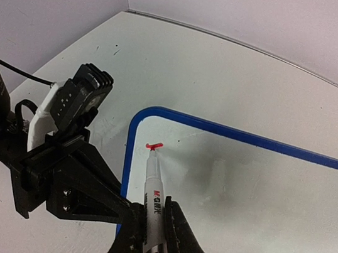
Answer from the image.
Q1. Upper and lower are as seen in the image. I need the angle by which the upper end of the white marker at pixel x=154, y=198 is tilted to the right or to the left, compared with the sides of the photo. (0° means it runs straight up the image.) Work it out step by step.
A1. Ends: upper x=153, y=143; lower x=155, y=252
Result: 1° to the left

